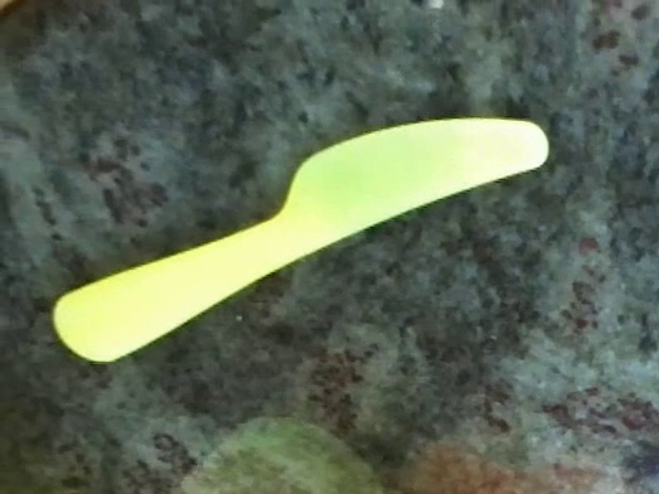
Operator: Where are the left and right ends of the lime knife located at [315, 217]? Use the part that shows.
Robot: [64, 343] and [531, 110]
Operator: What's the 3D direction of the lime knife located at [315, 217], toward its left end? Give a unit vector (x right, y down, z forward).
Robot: x=-0.71, y=0.40, z=0.58
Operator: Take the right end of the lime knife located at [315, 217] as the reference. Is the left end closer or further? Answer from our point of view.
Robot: Further
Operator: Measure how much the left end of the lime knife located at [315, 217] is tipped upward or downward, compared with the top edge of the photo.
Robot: Downward by 26 deg
